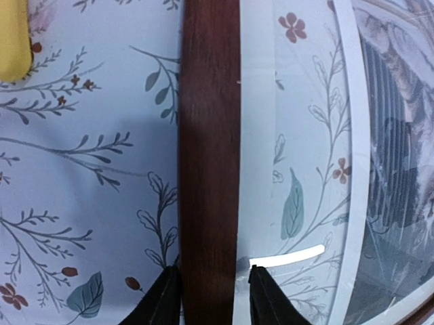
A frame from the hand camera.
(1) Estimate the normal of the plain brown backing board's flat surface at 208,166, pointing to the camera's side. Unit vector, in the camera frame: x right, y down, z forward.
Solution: x=0.16, y=0.07, z=-0.98
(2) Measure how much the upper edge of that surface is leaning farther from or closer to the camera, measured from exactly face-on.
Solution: Closer by 5°.
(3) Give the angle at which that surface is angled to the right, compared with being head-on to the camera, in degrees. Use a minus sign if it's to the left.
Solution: 7
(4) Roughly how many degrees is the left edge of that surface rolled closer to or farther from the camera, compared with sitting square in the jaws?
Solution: Closer by 9°.
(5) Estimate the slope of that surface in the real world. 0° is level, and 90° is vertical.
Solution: 4°.
